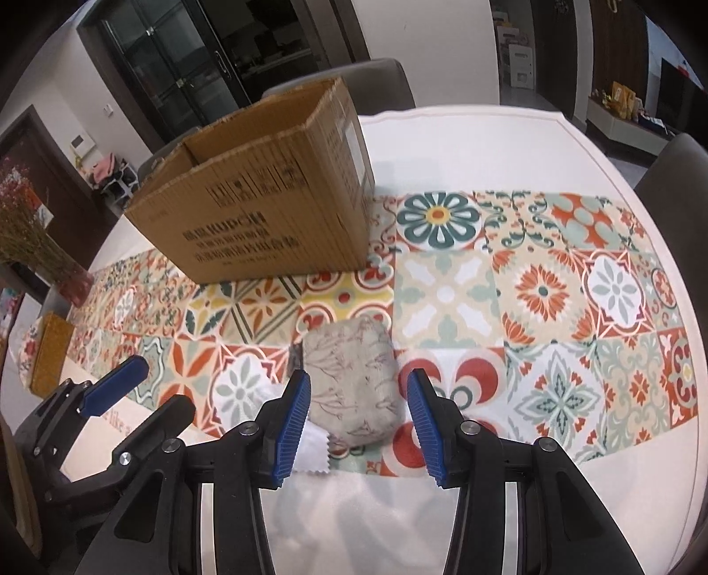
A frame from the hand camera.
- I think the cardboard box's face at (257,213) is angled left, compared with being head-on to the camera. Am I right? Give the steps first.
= Normal (right, down, forward): x=-0.11, y=0.85, z=-0.51
Result: yes
